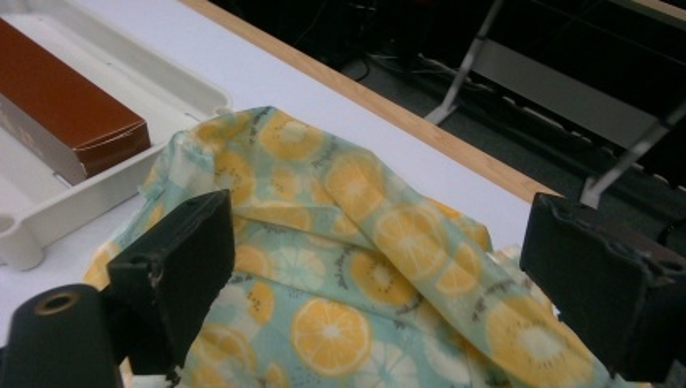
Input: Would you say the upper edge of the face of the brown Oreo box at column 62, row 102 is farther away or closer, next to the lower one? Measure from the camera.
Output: farther away
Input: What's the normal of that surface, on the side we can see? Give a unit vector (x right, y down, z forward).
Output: (0.21, -0.66, -0.72)
